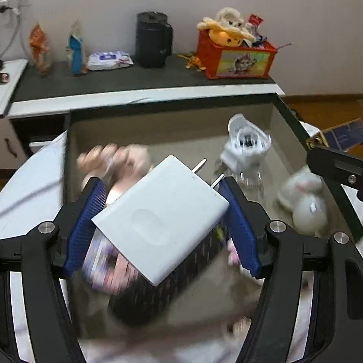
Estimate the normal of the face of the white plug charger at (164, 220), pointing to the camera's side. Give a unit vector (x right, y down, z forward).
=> x=0.22, y=-0.37, z=-0.90
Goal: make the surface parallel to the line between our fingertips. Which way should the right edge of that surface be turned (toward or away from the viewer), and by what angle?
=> Turn it toward the viewer by 7 degrees.
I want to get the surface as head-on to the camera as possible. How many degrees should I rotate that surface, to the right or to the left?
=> Turn it to the left by 9 degrees.
